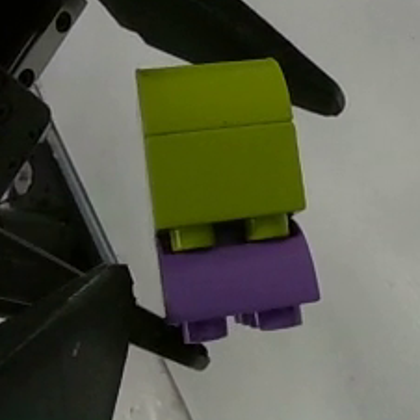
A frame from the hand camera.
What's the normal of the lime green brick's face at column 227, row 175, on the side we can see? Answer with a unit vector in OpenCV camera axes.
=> x=0.03, y=-0.07, z=-1.00
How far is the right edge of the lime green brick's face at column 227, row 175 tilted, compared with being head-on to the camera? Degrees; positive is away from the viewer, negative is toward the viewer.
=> 3
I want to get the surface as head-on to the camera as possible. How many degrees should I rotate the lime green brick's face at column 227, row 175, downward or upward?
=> Turn it down by 7°.
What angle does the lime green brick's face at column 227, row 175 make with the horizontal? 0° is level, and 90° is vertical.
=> 51°.
